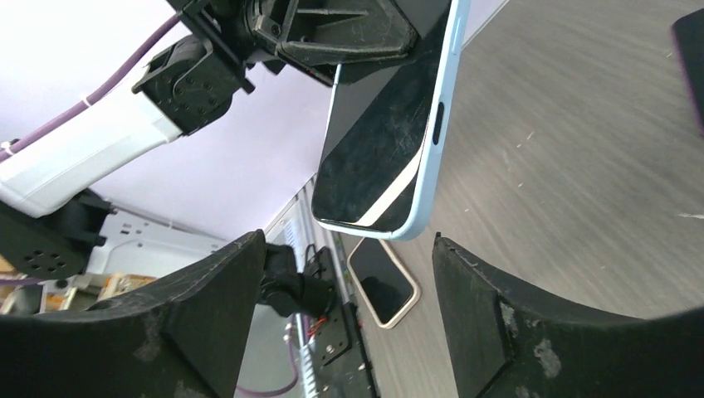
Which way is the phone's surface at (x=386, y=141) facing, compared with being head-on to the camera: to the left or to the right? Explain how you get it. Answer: Normal (right, down, forward): (-0.72, -0.22, -0.66)
Result: Left.
